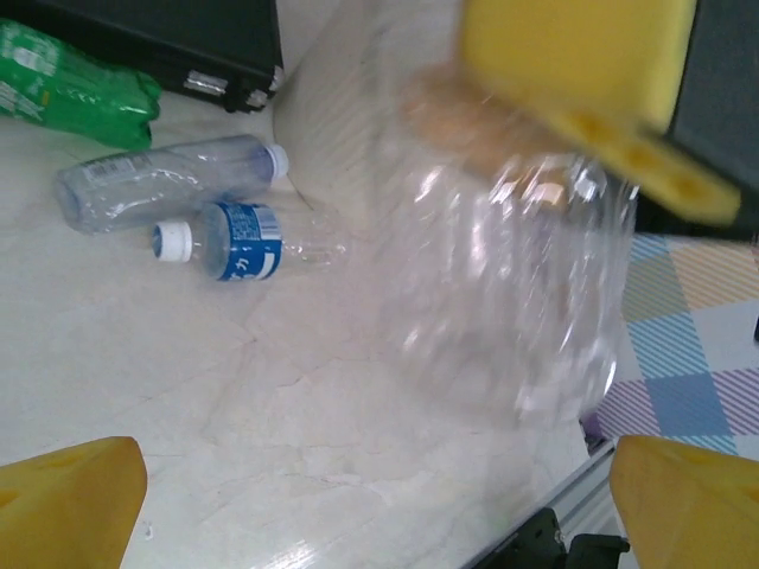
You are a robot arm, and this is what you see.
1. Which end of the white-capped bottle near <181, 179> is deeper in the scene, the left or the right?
Right
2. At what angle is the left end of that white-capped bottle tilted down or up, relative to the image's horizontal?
Down by 12 degrees
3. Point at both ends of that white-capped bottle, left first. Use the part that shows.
<60, 206> and <286, 156>
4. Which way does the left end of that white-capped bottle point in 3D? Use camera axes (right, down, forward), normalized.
x=-0.66, y=0.35, z=-0.67
